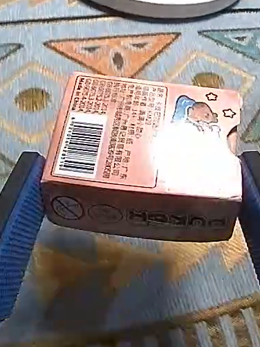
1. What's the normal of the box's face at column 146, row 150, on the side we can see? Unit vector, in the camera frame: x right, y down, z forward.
x=0.01, y=-0.56, z=-0.83
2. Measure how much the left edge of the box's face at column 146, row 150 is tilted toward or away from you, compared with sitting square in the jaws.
0°.
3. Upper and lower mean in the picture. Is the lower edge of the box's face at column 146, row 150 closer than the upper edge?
Yep.
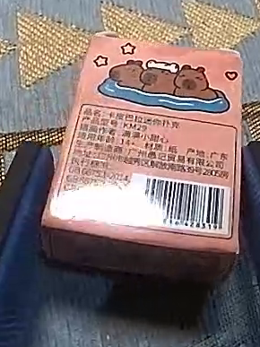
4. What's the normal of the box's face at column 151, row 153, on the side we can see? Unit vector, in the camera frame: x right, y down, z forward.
x=0.10, y=-0.47, z=-0.88
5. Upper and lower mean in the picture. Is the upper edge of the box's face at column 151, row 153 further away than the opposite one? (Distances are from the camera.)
Yep.
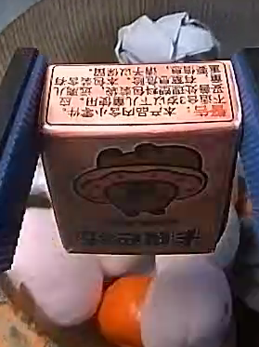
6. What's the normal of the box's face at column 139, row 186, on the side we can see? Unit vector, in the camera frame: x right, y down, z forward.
x=0.00, y=0.80, z=-0.60
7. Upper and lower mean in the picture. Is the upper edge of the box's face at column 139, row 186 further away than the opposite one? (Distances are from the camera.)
Nope.
